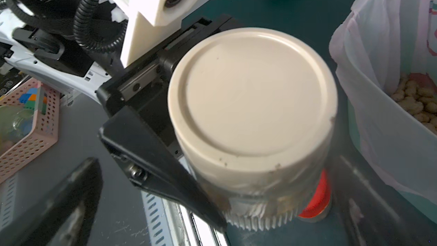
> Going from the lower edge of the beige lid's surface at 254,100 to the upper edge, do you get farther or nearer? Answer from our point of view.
Farther.
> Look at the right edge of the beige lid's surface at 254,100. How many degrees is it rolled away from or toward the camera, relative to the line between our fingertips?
9° toward.
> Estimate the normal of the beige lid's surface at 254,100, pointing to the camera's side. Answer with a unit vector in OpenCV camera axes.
x=-0.14, y=-0.32, z=-0.94
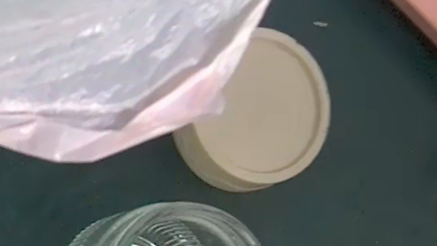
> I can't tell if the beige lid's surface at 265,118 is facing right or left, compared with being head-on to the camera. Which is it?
Right.
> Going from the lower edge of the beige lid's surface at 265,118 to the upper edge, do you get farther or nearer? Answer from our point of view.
Farther.
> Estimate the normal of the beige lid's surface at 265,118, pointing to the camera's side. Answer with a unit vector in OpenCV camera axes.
x=0.54, y=-0.26, z=-0.80
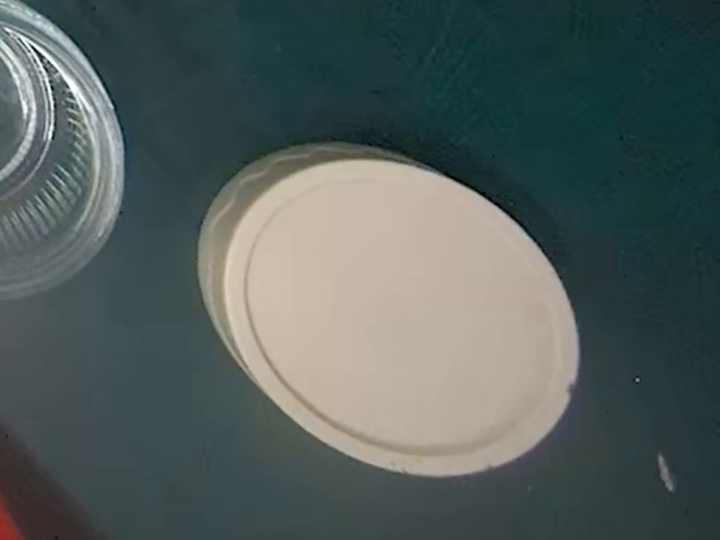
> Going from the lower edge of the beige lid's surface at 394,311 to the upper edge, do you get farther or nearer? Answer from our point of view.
Nearer.
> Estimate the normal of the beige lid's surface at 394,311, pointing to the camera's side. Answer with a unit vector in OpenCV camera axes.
x=0.35, y=0.22, z=-0.91
